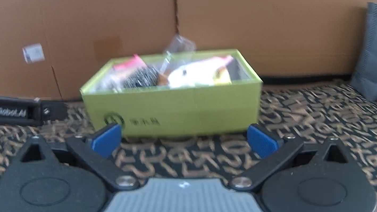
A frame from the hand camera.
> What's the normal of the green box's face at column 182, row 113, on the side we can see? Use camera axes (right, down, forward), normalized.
x=0.03, y=0.57, z=-0.82
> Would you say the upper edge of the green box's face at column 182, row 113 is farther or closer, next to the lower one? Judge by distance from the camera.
closer
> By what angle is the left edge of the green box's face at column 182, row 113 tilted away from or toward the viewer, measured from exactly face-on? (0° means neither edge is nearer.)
0 degrees
